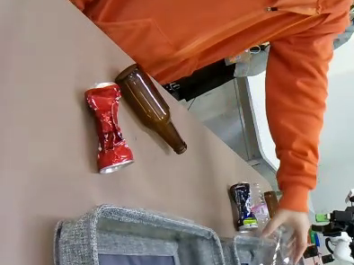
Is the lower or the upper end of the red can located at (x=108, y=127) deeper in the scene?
Upper.

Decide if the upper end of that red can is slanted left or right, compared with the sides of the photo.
Left.

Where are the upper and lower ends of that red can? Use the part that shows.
(x=102, y=83) and (x=117, y=171)

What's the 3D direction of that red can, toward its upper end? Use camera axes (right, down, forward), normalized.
x=-0.24, y=-0.92, z=0.31

